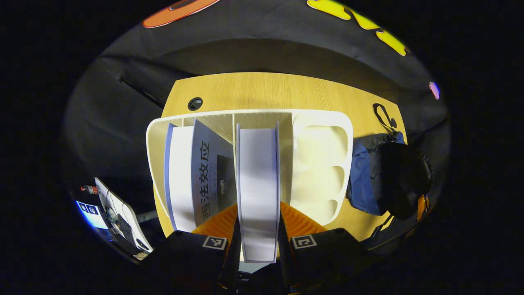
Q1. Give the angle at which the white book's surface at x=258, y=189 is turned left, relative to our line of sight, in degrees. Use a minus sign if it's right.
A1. 0

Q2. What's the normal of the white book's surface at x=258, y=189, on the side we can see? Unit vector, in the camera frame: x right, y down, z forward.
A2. (0.03, -0.16, -0.99)

